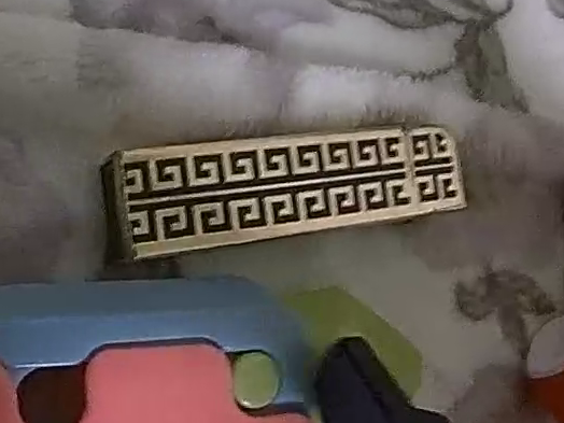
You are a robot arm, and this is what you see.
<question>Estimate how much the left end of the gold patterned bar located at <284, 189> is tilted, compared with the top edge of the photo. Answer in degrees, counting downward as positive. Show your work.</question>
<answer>Ends: left <107, 214>; right <460, 161>
Result: 8</answer>
